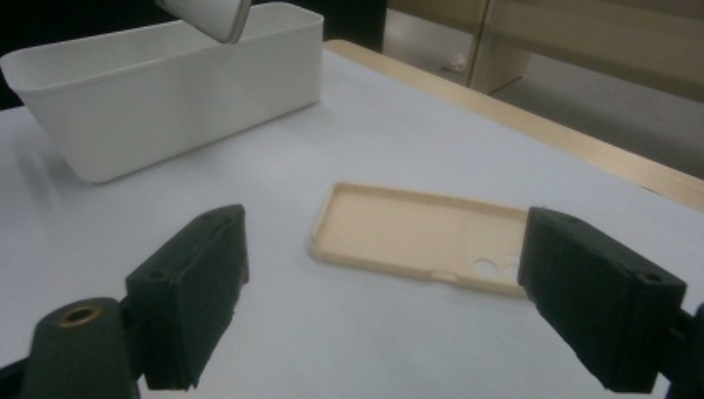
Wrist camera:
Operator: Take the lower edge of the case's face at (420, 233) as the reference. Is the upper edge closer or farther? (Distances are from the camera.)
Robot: farther
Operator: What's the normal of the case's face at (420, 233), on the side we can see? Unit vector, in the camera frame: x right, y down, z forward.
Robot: x=0.00, y=-0.74, z=-0.68
